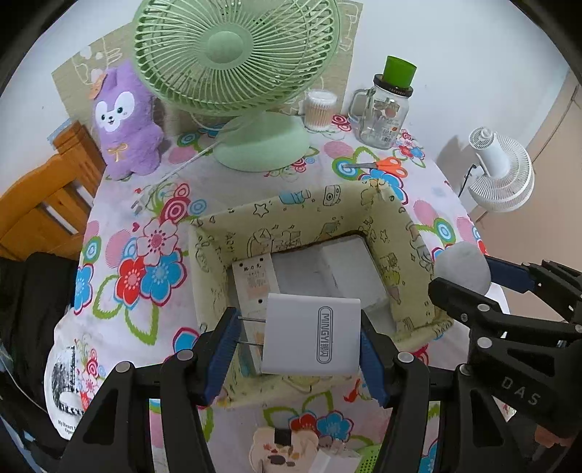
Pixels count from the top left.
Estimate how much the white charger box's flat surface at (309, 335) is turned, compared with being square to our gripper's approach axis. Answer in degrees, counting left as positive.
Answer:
-2
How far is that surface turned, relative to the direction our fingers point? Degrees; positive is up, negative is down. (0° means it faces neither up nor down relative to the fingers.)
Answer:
38
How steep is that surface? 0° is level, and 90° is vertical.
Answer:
3°
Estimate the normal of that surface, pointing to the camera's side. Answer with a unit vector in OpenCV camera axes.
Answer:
[0.03, -0.46, -0.89]
